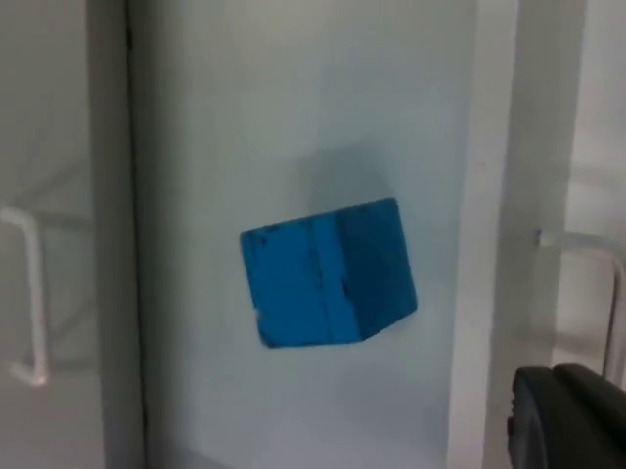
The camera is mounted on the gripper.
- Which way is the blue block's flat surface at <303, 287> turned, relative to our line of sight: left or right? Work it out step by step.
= Normal (right, down, forward): [-0.60, 0.09, -0.79]
Result: left
